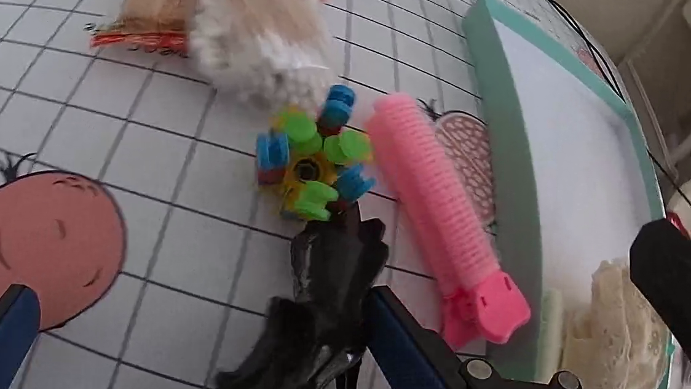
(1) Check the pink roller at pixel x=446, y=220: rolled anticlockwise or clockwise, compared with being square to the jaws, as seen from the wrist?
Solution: Anticlockwise.
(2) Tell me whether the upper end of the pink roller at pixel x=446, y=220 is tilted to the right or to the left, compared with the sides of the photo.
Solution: To the left.
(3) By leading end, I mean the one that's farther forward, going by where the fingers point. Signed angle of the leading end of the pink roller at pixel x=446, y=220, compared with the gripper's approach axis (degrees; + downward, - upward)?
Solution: -50
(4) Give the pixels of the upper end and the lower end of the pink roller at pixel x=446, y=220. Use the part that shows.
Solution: x=382, y=98 and x=491, y=348
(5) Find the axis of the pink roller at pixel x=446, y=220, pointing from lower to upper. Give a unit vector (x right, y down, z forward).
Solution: x=-0.41, y=-0.88, z=0.23
